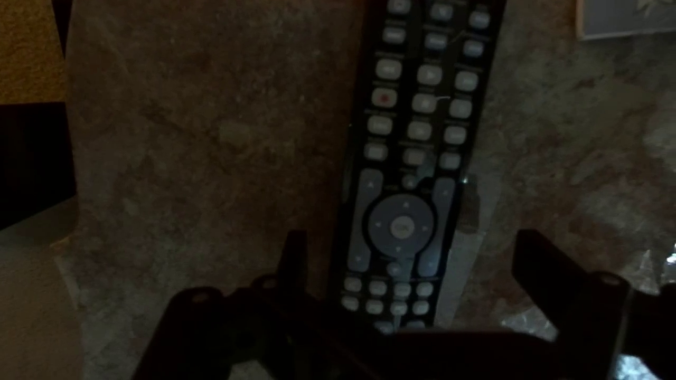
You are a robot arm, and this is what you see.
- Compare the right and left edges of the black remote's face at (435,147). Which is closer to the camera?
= left
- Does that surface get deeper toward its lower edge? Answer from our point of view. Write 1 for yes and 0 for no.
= 1
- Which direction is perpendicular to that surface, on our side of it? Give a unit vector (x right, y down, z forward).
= (0.10, 0.25, -0.96)
